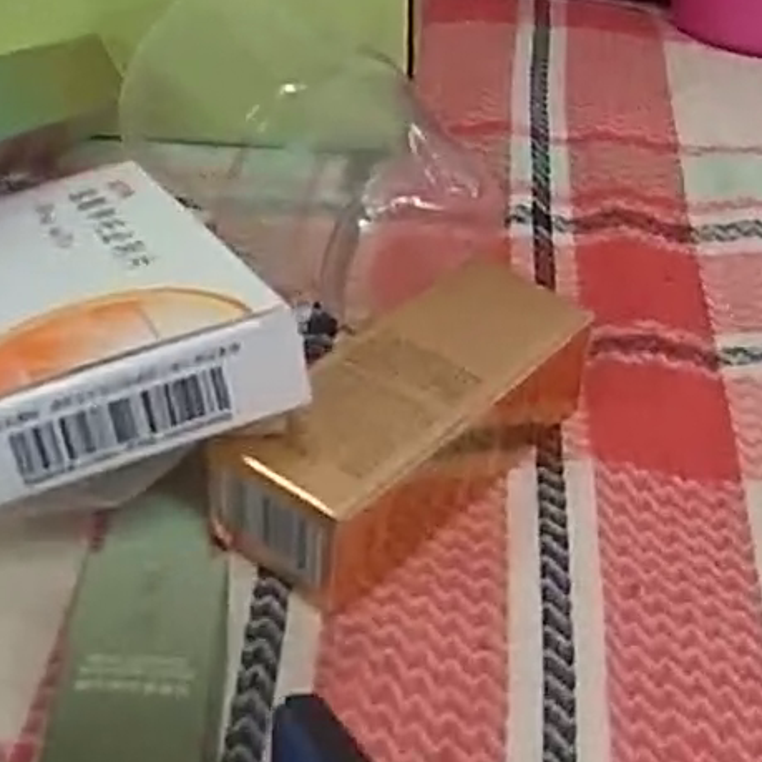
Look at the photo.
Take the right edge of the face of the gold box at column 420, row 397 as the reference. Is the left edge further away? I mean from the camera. no
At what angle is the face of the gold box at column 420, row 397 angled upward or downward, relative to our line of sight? upward by 50°
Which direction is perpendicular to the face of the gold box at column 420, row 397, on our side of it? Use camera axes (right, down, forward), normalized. (0.09, -0.77, -0.63)
